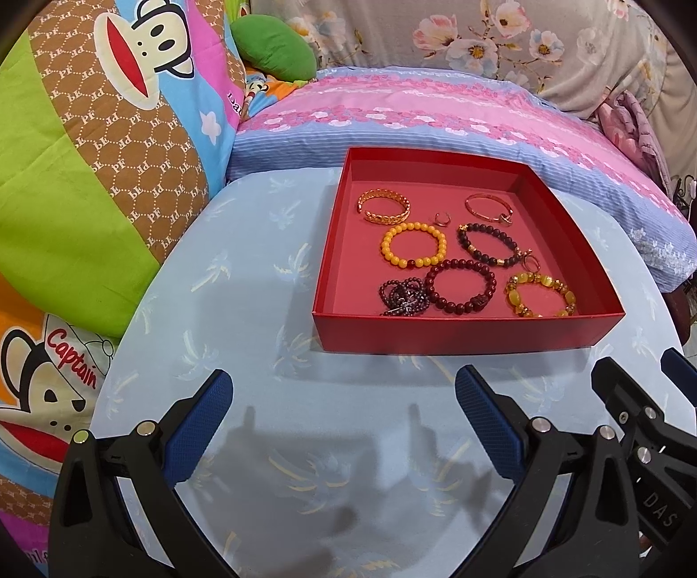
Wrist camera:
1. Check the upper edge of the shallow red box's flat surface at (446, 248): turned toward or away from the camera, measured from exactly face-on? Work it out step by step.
Normal (right, down, forward): [-0.06, -0.63, -0.78]
Result: away
